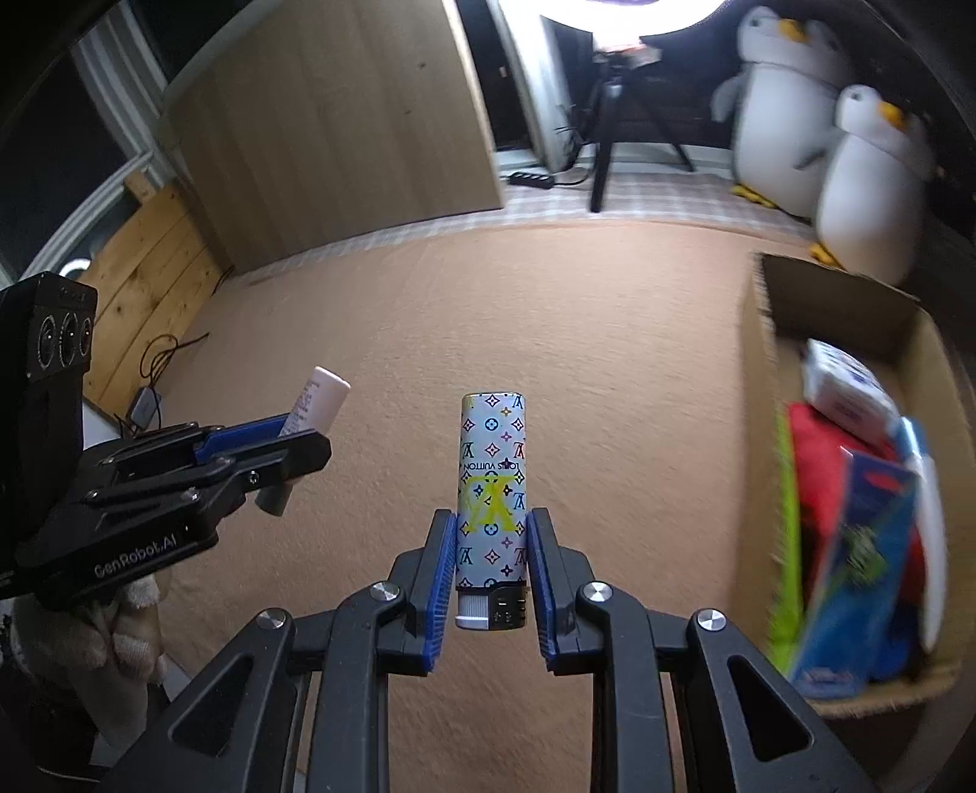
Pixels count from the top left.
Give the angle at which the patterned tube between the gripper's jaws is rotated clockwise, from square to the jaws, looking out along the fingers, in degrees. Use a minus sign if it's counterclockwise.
-2
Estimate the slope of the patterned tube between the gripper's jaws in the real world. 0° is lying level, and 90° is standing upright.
9 deg
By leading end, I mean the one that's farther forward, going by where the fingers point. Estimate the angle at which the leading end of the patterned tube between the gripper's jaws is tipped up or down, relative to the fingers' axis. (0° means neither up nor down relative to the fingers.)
up by 53 deg
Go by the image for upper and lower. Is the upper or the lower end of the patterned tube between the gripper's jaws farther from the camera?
the upper end
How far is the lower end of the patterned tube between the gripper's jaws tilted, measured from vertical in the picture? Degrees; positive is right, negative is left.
2
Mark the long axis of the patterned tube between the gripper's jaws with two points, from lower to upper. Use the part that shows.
[495, 629] and [487, 392]
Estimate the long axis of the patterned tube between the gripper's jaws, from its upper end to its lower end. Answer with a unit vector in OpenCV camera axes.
x=0.03, y=0.90, z=-0.43
